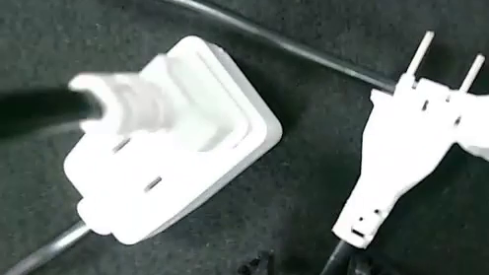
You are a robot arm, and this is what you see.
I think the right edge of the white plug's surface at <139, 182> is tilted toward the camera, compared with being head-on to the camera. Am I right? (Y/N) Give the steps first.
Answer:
Normal (right, down, forward): (-0.31, 0.08, -0.95)
Result: Y
